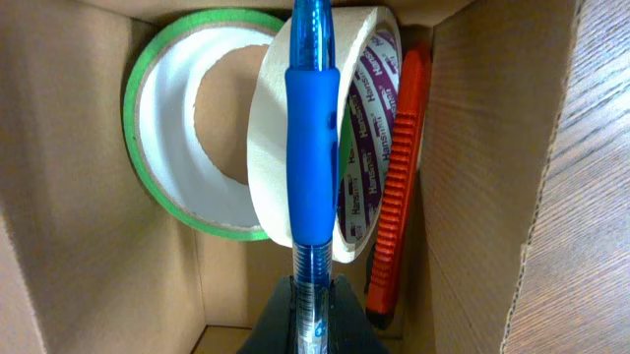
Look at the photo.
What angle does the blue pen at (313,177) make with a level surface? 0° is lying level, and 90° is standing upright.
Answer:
2°.
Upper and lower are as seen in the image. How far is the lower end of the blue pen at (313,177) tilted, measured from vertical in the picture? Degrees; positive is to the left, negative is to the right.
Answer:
0
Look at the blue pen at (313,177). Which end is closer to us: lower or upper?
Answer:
Upper.
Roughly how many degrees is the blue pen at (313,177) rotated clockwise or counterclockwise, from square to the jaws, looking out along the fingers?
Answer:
0°.
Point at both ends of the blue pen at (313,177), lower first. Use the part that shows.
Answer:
(311,353) and (314,0)
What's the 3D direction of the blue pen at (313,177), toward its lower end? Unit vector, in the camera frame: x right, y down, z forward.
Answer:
(-0.01, 0.97, 0.25)
